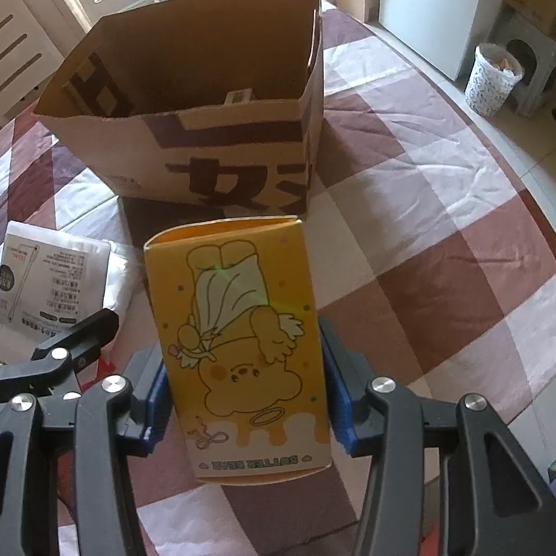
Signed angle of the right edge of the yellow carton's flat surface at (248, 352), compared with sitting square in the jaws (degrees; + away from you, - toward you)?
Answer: -2
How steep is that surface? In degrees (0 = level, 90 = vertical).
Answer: 19°
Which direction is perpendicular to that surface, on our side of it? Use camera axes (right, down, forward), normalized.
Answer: (0.05, 0.06, -1.00)
